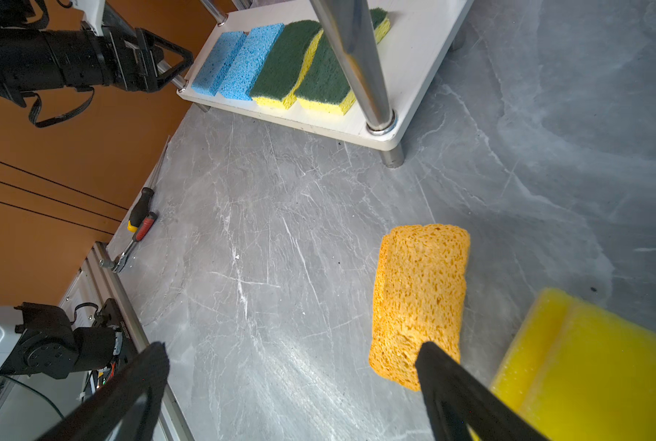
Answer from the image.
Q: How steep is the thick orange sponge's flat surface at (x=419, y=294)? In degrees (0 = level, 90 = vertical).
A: 2 deg.
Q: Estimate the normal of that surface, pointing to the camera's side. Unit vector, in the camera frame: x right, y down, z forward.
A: [-0.39, -0.30, -0.87]
